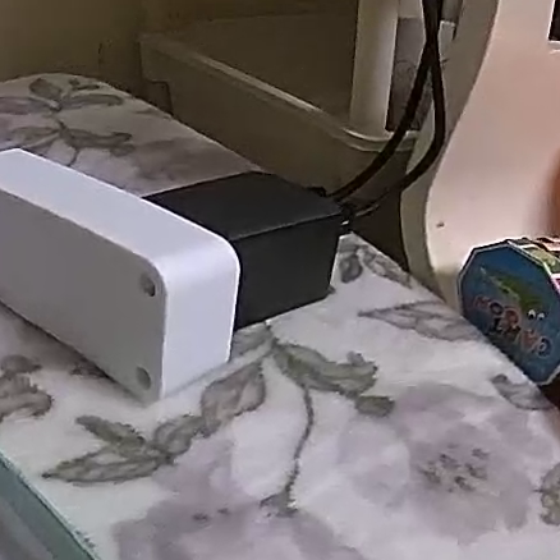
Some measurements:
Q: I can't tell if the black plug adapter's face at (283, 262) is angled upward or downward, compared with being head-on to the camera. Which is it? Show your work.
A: Normal (right, down, forward): x=0.70, y=0.42, z=-0.58
Result: Downward.
